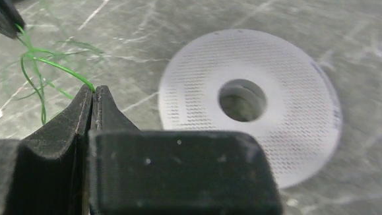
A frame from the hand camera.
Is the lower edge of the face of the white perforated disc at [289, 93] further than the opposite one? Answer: nope
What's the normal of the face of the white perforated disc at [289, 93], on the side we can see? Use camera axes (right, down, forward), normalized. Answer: (0.03, -0.30, -0.95)
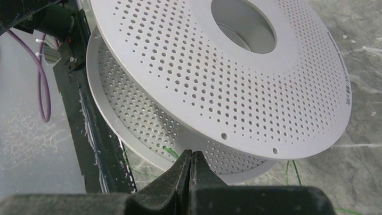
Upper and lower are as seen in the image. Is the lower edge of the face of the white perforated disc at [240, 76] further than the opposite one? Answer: nope
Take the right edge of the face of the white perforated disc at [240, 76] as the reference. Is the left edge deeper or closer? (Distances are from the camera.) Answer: closer
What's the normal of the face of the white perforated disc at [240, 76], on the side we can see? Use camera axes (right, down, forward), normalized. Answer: (0.36, -0.44, -0.83)
